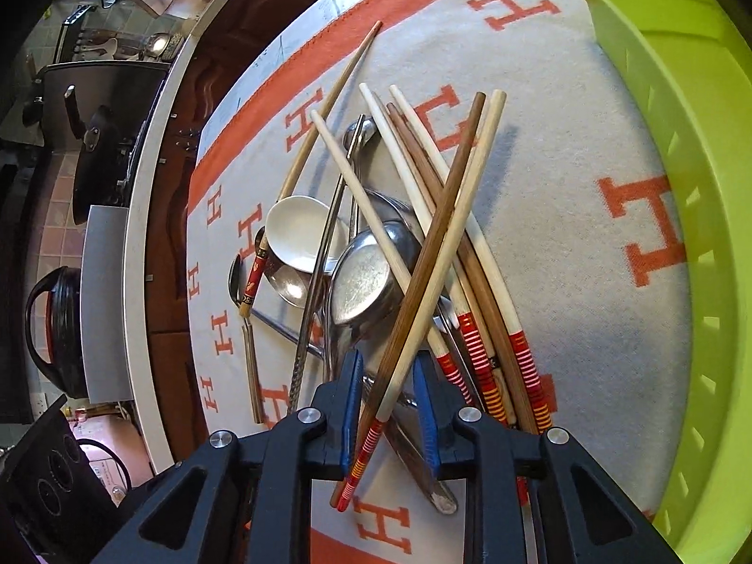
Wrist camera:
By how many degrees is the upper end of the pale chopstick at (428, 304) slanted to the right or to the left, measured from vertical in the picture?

right by 21°

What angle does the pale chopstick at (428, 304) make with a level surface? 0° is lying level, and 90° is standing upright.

0°

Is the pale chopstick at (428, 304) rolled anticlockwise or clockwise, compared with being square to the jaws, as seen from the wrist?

clockwise

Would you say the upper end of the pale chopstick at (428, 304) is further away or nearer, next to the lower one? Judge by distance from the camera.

nearer

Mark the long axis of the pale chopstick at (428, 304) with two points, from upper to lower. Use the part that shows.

(499, 91) and (337, 510)

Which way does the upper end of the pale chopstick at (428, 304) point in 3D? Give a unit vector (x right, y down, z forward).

[0.32, -0.93, -0.20]

